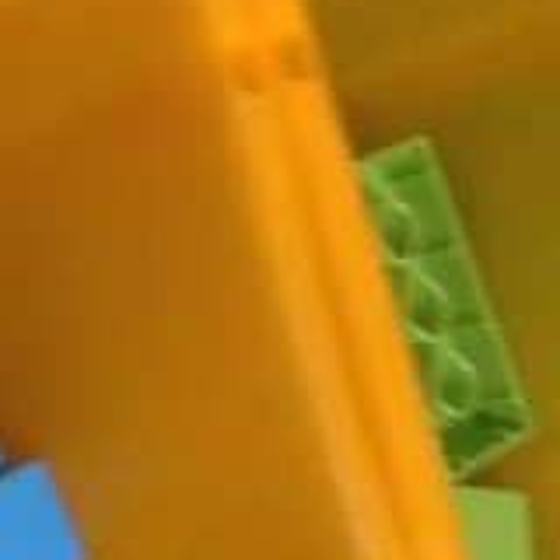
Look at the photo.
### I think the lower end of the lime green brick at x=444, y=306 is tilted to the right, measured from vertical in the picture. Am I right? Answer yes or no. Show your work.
Ends: lower x=498, y=471; upper x=392, y=146
Result: Yes

